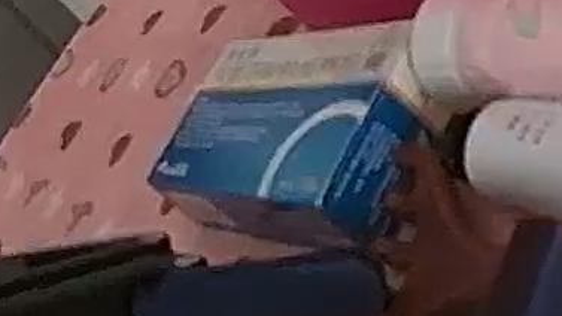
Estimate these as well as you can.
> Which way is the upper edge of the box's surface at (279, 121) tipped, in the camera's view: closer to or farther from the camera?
Farther from the camera
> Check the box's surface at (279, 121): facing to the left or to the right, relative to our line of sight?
To the left
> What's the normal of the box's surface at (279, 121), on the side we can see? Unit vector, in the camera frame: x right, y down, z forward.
[-0.69, -0.55, -0.47]
